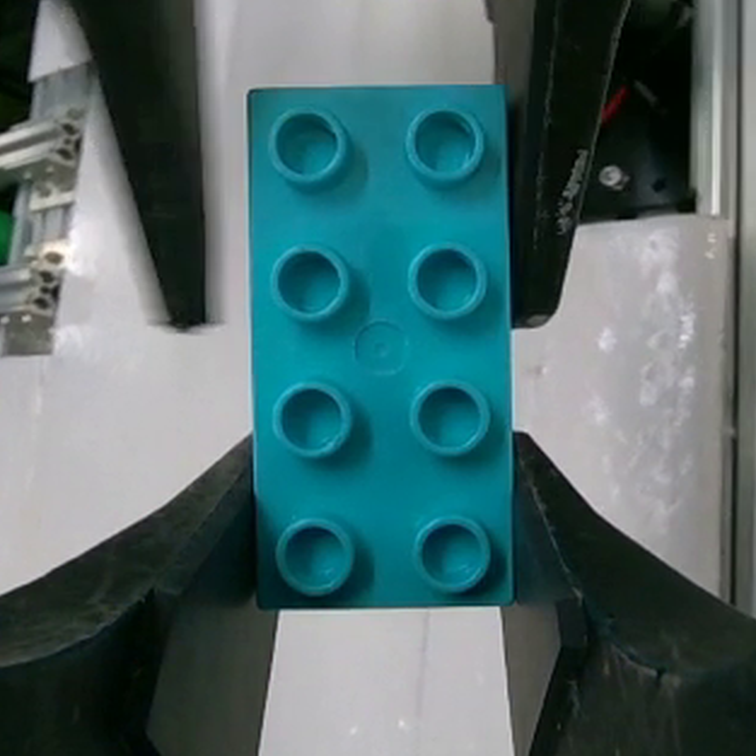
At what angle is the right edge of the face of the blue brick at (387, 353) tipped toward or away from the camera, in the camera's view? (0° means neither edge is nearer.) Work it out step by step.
Normal (right, down, forward): x=-0.02, y=0.02, z=-1.00
Result: 1° toward

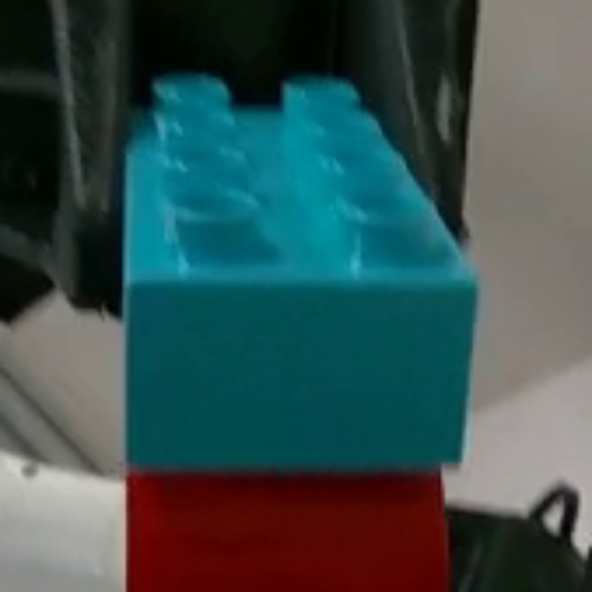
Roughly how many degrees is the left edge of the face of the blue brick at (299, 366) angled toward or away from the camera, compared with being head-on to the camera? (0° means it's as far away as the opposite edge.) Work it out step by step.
Normal (right, down, forward): x=0.10, y=0.36, z=-0.93
Result: 6° toward

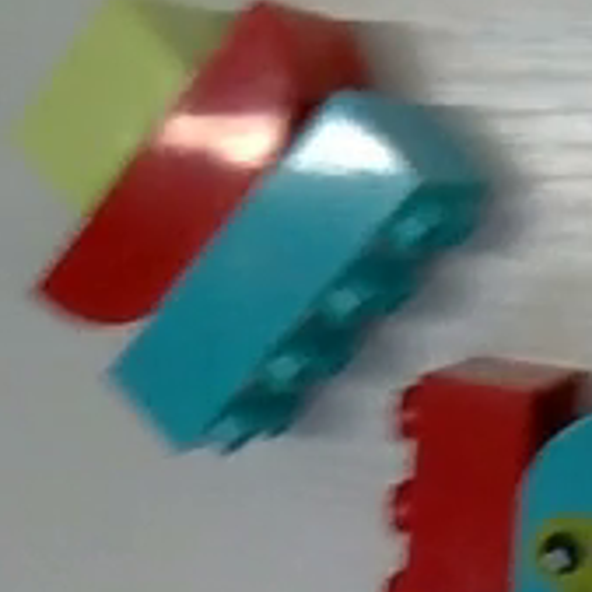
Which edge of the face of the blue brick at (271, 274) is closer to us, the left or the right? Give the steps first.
Normal (right, down, forward): x=-0.42, y=0.08, z=-0.90
Result: Right

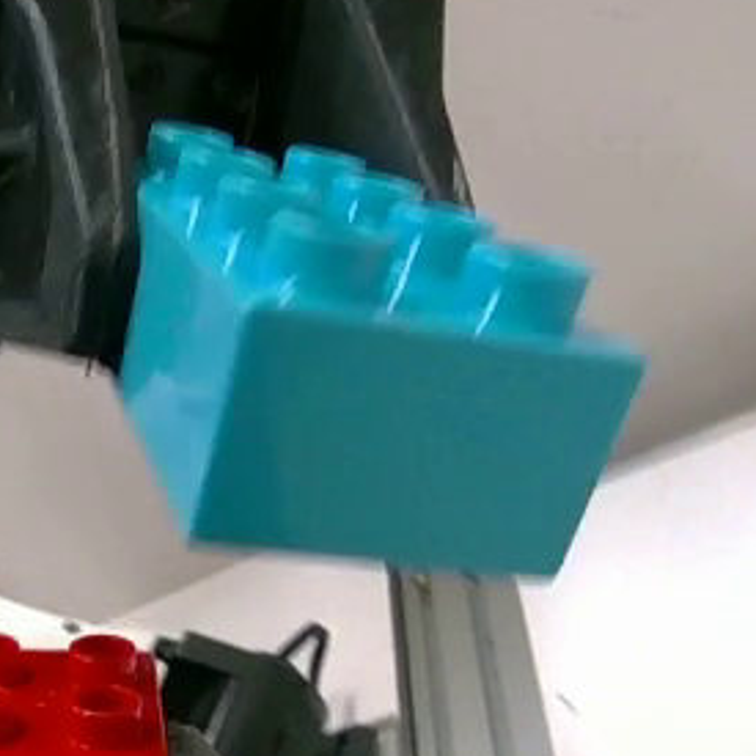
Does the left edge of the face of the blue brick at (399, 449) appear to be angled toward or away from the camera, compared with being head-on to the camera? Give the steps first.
Normal (right, down, forward): x=0.32, y=0.35, z=-0.88
Result: Toward

